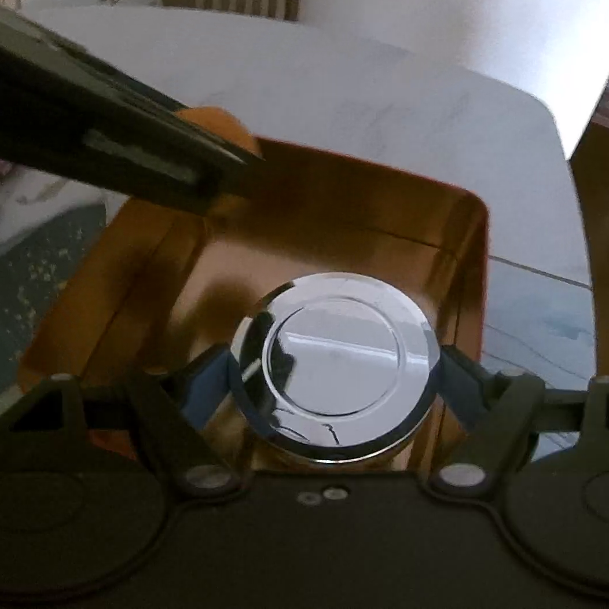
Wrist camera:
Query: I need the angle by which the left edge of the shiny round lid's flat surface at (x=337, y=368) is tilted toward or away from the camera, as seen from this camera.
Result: 0 degrees.
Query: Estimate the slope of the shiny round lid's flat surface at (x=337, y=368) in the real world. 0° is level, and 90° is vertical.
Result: 6 degrees.
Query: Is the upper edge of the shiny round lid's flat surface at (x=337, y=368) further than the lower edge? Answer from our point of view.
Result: Yes.
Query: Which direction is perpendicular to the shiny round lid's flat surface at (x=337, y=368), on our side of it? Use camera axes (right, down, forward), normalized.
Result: x=-0.06, y=-0.55, z=-0.83
